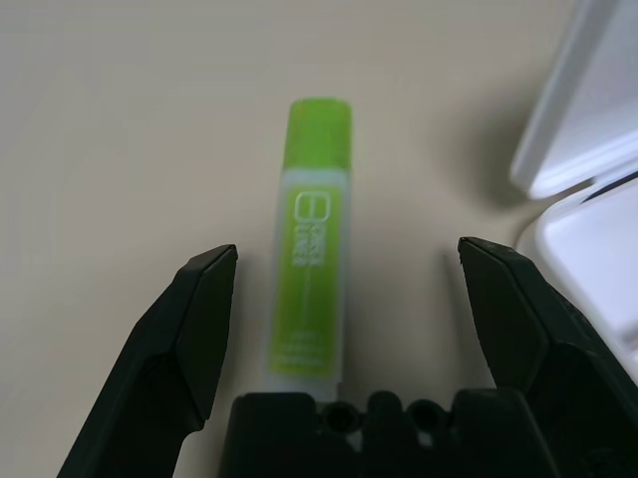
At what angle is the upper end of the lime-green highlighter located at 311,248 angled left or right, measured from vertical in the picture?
3 degrees right.
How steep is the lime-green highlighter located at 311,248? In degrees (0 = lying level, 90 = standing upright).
0 degrees.
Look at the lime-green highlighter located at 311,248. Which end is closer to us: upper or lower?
The lower end.
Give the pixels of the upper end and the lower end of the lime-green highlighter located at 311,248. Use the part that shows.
320,97 and 303,400
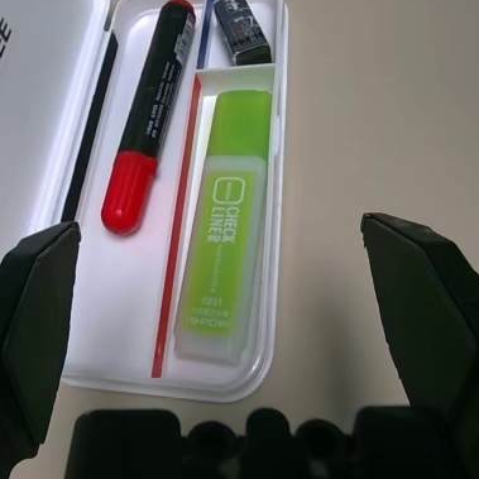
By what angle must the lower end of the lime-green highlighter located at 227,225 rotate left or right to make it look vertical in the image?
Turn it 8 degrees right.
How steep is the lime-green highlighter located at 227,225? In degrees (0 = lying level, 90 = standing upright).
1 degree.
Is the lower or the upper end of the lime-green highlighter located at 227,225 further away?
The upper end.
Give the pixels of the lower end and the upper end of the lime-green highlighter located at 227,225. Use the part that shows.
208,361 and 245,89
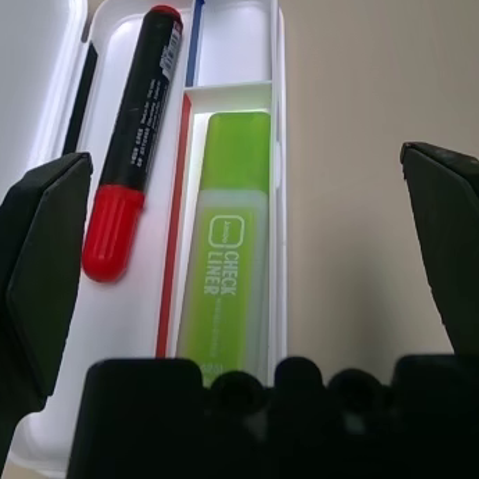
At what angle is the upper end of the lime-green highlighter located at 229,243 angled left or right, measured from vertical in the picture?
5 degrees right.
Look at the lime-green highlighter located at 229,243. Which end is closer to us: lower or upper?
The lower end.
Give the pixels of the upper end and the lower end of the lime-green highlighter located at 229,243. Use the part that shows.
241,111 and 217,386
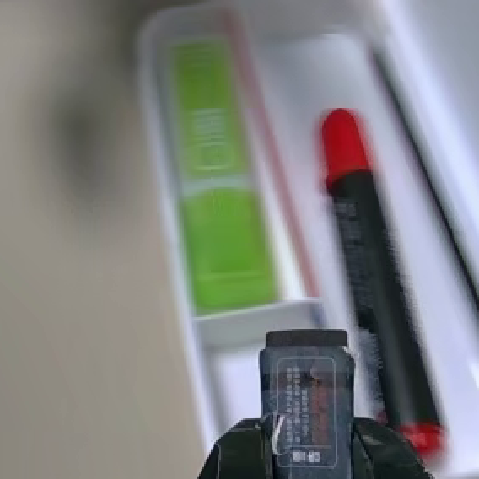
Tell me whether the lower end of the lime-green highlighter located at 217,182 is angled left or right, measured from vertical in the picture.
Right.
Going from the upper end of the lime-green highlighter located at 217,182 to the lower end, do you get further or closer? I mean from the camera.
Closer.
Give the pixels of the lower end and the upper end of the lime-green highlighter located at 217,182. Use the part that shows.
235,309 and 196,41
